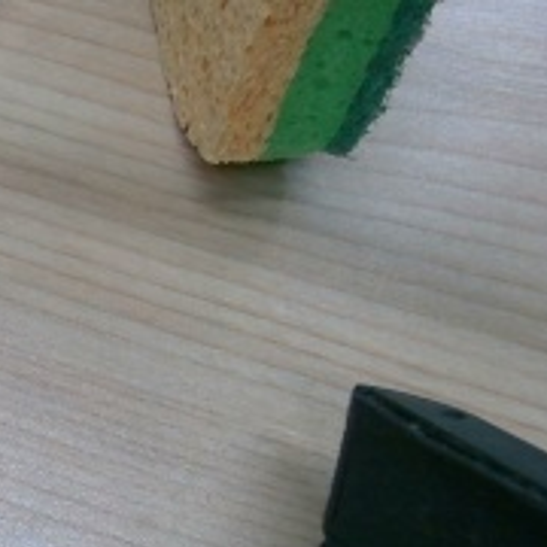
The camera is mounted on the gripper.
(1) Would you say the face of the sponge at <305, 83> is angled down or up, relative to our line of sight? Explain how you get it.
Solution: Normal (right, down, forward): x=0.27, y=0.68, z=-0.68
Result: down
